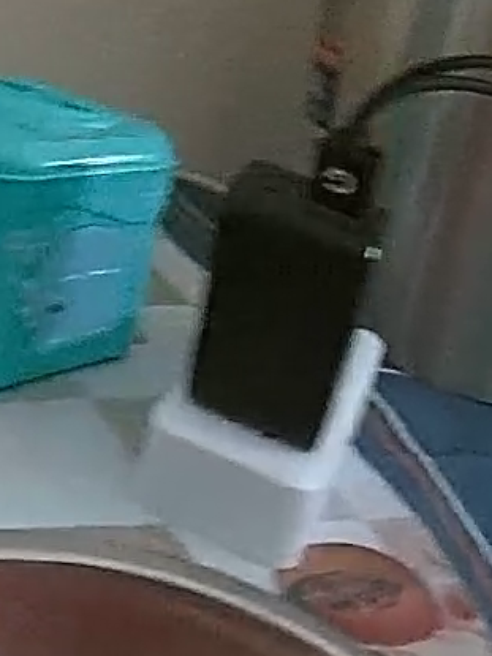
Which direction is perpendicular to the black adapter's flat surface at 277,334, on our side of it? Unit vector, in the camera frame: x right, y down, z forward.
x=-0.22, y=0.41, z=-0.89

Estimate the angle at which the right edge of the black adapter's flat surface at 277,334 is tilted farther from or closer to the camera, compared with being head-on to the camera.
12° closer to the camera

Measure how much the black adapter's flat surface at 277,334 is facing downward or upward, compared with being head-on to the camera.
25° downward

